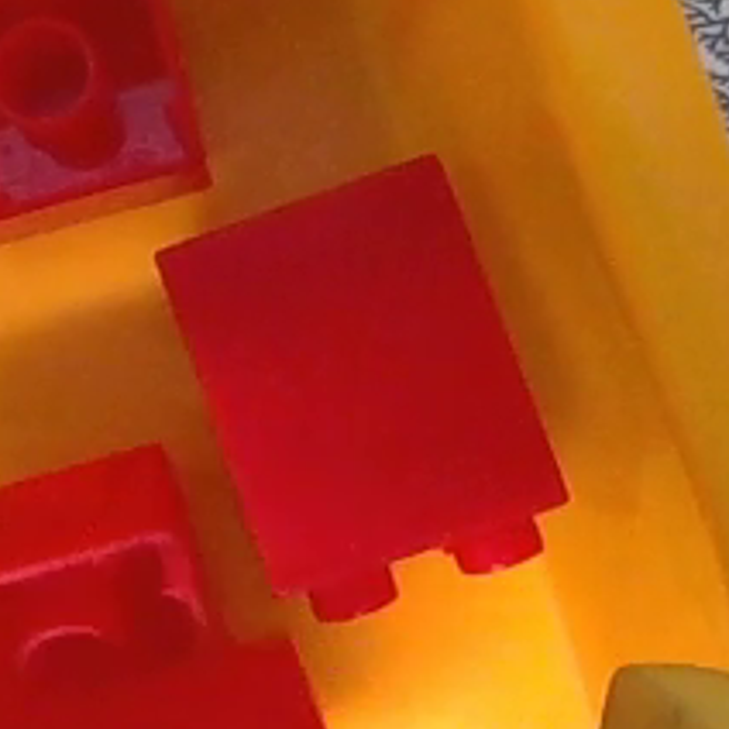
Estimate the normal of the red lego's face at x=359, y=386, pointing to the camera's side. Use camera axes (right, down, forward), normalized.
(0.08, -0.01, -1.00)
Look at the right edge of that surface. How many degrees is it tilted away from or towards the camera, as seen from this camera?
4° away from the camera
